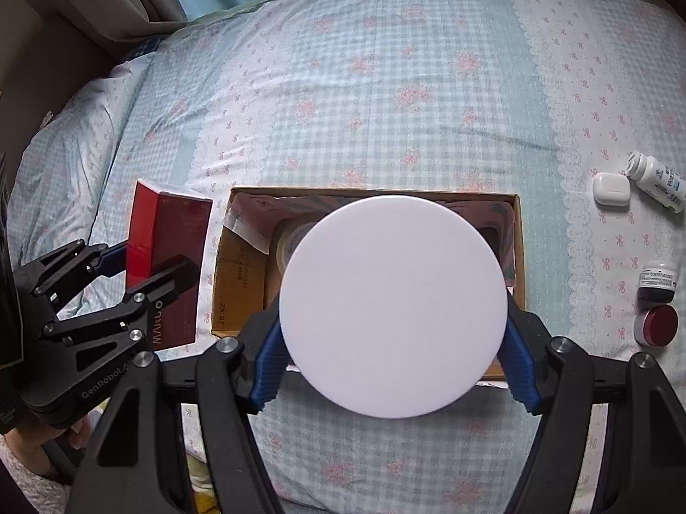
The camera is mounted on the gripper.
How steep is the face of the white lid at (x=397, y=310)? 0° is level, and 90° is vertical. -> 9°
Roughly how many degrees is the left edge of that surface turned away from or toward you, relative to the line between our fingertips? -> Away by 2°
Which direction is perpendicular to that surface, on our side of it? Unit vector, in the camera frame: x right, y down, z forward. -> [-0.18, -0.16, -0.97]
